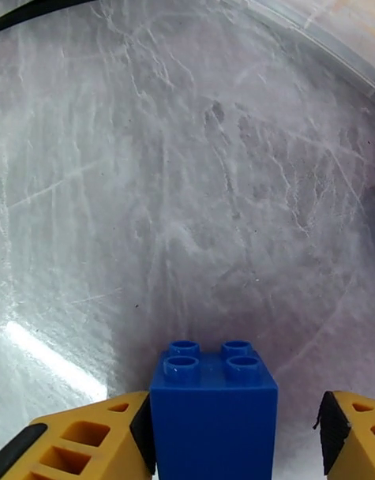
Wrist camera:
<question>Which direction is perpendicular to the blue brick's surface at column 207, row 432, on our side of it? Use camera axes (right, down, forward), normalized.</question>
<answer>x=-0.11, y=-0.08, z=-0.99</answer>
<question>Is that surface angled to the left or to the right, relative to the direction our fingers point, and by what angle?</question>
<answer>Right by 3 degrees.</answer>
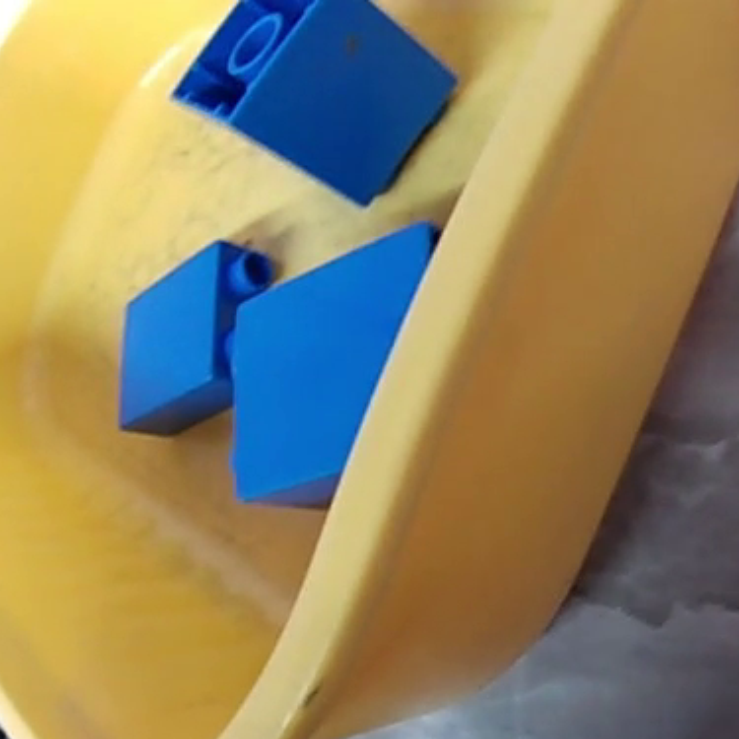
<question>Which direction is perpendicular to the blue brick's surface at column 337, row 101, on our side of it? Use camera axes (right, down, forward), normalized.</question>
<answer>x=0.57, y=0.48, z=-0.67</answer>
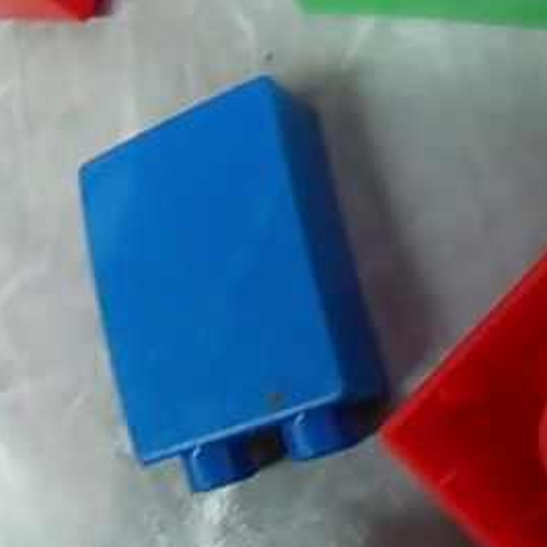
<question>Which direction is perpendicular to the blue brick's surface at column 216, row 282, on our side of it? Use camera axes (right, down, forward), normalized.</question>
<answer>x=-0.45, y=-0.10, z=-0.89</answer>
